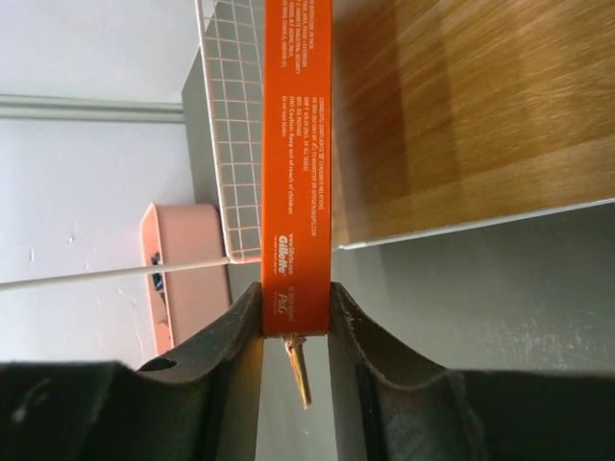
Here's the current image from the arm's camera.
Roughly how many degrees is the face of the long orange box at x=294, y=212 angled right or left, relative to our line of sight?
2 degrees right
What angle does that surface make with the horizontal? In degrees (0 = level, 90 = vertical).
66 degrees
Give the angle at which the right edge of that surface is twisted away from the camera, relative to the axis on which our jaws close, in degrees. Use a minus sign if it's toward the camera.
3
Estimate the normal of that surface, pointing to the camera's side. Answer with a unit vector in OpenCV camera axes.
(0.07, 0.00, -1.00)
